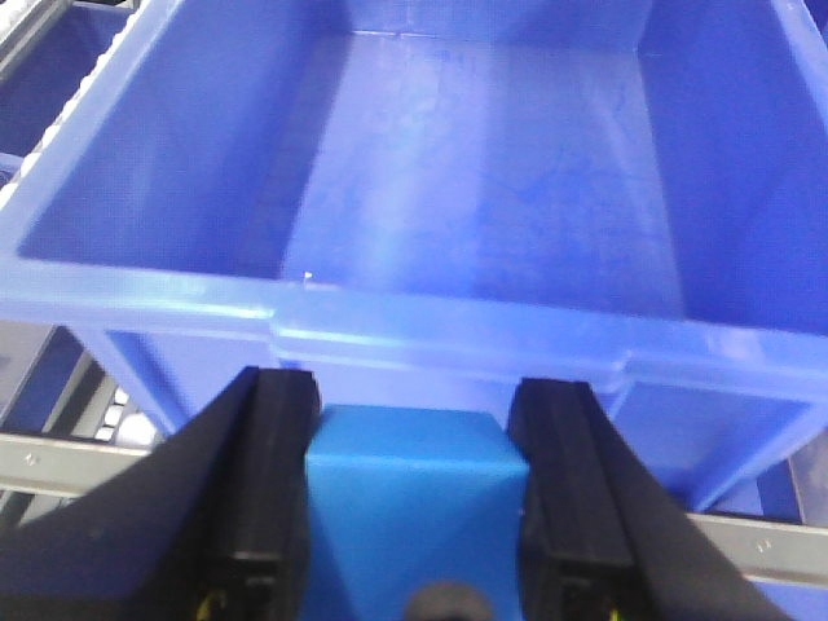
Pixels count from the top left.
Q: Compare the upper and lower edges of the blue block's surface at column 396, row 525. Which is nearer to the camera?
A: the upper edge
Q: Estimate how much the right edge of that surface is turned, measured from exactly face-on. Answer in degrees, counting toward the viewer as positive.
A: -5
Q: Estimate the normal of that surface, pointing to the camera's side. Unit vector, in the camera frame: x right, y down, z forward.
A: x=0.09, y=0.34, z=-0.94
